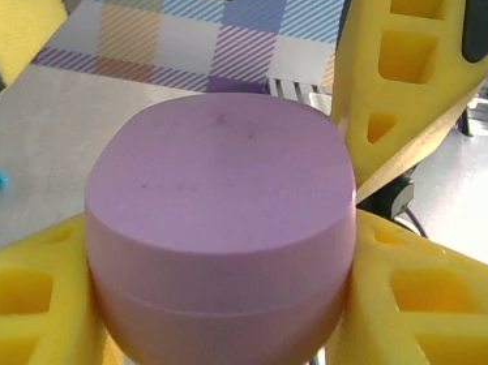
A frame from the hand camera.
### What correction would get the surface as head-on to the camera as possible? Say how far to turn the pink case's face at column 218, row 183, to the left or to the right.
0°

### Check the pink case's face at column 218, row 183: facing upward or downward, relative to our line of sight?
up

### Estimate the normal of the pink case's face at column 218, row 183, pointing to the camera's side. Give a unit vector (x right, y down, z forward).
x=0.02, y=-0.80, z=-0.60

